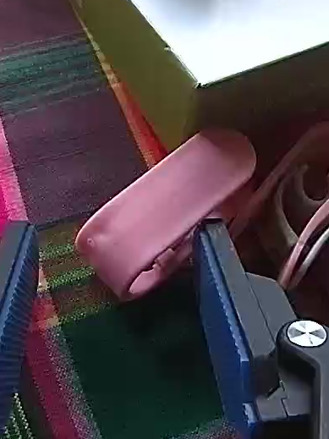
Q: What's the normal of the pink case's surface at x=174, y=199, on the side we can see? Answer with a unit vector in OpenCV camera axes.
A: x=0.06, y=-0.30, z=-0.95
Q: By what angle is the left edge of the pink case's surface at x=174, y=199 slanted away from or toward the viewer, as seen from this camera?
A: 5° toward the viewer
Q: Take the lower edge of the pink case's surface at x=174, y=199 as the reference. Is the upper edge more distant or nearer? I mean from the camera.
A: more distant
